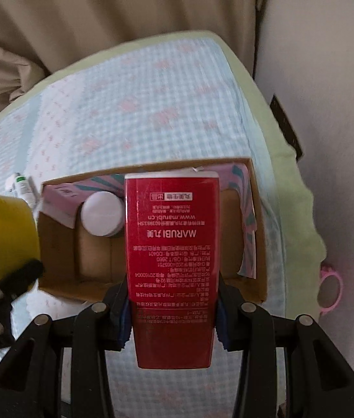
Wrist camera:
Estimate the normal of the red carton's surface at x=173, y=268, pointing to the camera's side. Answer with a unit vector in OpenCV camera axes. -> [0.00, -0.02, -1.00]
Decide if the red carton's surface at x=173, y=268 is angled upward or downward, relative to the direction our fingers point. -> up
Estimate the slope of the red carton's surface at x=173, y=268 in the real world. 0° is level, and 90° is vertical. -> 14°
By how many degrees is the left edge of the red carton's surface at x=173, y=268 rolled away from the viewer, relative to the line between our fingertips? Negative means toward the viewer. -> 1
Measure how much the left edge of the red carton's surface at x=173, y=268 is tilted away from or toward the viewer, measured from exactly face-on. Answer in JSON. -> {"direction": "away", "degrees": 1}
